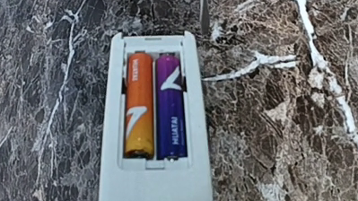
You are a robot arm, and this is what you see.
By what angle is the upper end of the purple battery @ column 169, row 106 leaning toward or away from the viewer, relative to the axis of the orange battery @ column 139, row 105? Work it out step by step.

Ends: upper column 166, row 55; lower column 172, row 158
Axis, lower to upper (right, down, forward): (-0.07, -0.84, 0.54)
Other ends: upper column 139, row 53; lower column 139, row 158
Other axis, lower to upper: (-0.07, -0.83, 0.55)
Result: 1° toward.

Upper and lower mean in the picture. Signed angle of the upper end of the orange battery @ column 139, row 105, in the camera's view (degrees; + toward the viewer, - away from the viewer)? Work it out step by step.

Ends: upper column 139, row 53; lower column 139, row 158
Axis, lower to upper (right, down, forward): (-0.07, -0.83, 0.55)
Result: -34

